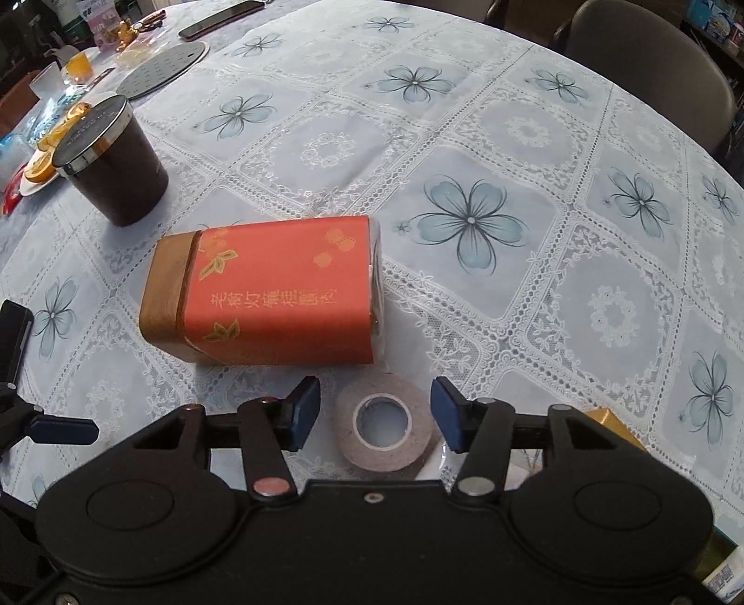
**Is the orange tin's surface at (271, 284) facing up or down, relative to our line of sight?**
Up

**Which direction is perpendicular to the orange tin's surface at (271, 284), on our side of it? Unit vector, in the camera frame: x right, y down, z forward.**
[-0.04, -0.38, -0.92]

